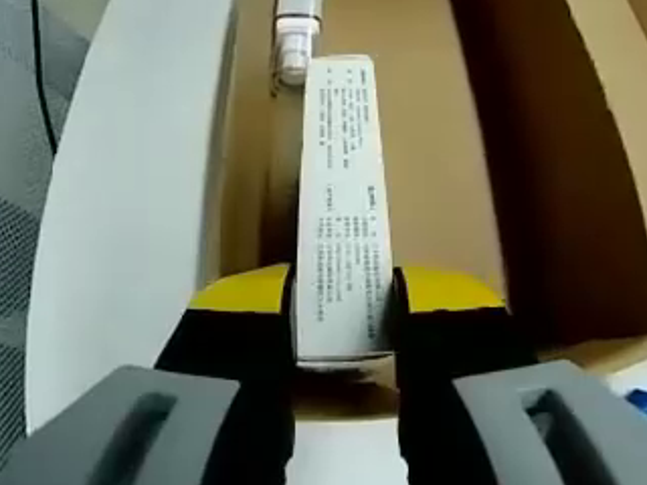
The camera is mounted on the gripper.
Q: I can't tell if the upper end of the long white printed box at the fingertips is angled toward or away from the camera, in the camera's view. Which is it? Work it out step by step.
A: Ends: upper (338,57); lower (345,364)
Axis, lower to upper (right, down, forward): [0.00, -0.93, 0.37]
Result: Away.
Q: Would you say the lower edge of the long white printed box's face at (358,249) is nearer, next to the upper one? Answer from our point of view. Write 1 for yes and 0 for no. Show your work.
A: Normal (right, down, forward): [-0.03, -0.37, -0.93]
Result: 1
